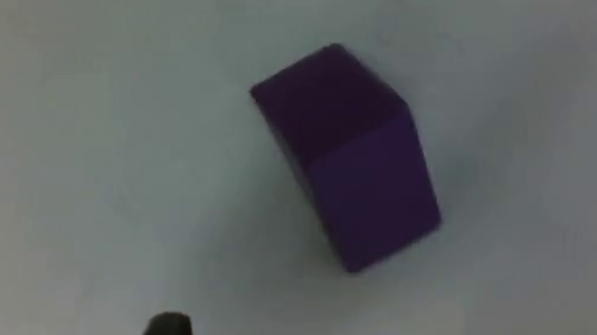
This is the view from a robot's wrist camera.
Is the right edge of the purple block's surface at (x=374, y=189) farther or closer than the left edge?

Farther

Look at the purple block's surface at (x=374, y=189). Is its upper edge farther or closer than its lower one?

Closer

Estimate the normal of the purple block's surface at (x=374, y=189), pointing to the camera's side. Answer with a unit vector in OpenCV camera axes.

x=0.45, y=0.47, z=-0.76

